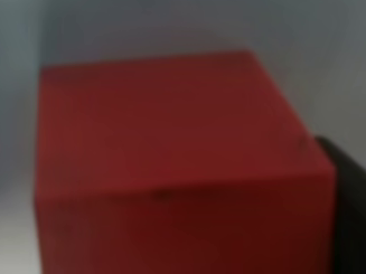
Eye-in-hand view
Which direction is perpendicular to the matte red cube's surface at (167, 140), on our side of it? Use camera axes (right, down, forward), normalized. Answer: [-0.01, -0.86, -0.51]
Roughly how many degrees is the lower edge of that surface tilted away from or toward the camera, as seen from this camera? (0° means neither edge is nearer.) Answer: 59° toward
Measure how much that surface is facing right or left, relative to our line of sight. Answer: 3° left
